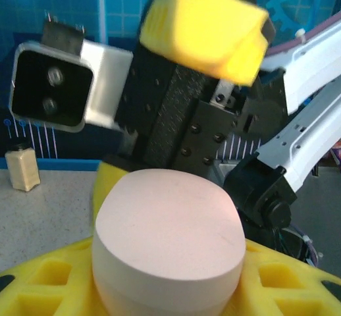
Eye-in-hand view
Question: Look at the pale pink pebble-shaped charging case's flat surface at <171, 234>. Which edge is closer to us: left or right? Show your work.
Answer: Normal (right, down, forward): (0.15, -0.88, -0.45)
Result: the left edge

